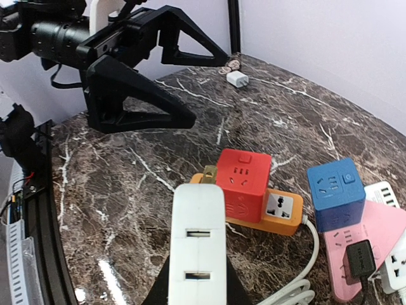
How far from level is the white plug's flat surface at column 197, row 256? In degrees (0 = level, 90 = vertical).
14 degrees
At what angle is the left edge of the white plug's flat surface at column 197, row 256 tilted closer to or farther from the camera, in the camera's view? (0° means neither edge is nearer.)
0 degrees
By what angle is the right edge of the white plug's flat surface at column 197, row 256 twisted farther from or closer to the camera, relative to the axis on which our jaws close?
0 degrees
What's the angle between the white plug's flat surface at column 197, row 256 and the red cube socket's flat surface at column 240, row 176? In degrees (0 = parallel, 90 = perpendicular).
14 degrees
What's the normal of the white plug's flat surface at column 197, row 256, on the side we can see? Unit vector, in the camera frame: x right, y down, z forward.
[0.01, -0.54, -0.84]
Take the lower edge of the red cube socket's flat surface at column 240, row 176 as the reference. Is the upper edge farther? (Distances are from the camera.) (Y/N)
Y
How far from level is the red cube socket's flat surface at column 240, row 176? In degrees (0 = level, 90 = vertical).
2 degrees
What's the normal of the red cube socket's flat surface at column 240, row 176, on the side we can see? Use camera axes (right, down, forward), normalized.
[-0.12, -0.70, -0.71]
